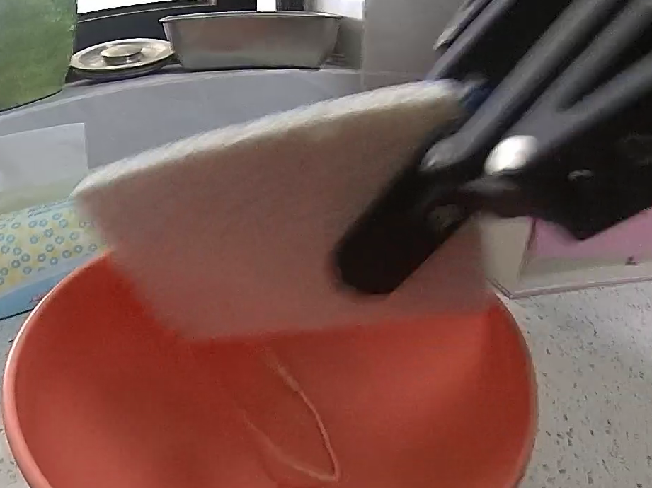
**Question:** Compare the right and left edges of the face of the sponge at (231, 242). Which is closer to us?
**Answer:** the right edge

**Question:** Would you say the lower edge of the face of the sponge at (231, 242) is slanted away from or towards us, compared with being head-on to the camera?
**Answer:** away from us

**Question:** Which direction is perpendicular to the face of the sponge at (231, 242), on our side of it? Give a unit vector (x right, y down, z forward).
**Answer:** [-0.12, 0.49, -0.86]

